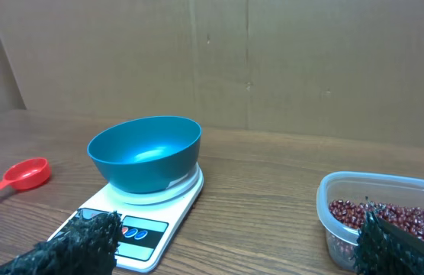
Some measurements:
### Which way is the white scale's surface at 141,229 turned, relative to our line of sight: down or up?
up

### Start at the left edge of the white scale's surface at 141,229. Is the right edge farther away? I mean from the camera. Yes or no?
no

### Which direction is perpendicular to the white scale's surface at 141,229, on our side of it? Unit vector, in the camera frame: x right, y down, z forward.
x=-0.11, y=-0.85, z=-0.52

